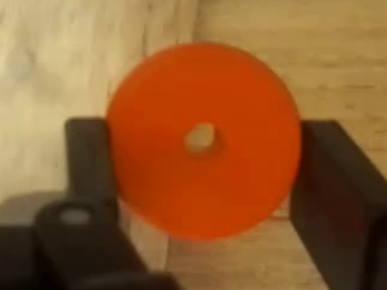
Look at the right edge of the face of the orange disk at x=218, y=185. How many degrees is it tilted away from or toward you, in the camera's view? 8° away
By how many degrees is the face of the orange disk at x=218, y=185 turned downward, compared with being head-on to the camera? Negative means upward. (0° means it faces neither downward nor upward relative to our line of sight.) 4
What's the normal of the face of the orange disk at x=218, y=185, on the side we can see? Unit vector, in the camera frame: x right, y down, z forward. (0.11, 0.02, -0.99)
